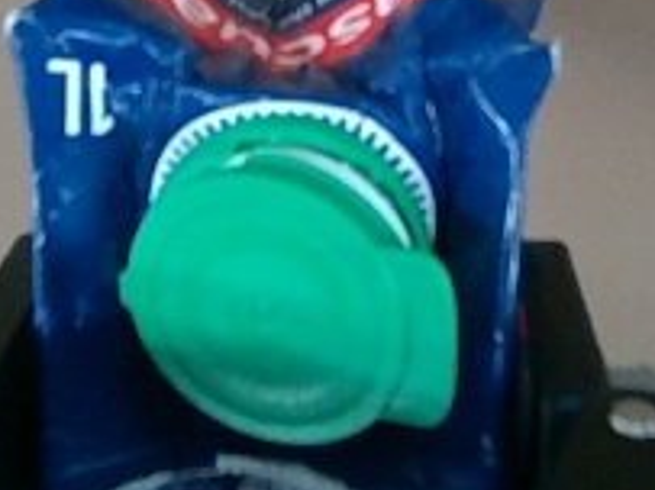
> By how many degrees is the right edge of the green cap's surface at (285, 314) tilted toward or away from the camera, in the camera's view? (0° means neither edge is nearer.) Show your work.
Normal (right, down, forward): x=-0.19, y=0.45, z=-0.87
Result: 14 degrees toward
